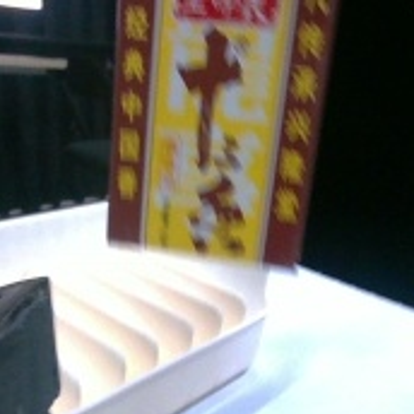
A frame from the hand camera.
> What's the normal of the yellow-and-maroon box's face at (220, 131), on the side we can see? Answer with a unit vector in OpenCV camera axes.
[-0.25, 0.16, -0.95]
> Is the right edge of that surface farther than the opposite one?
No
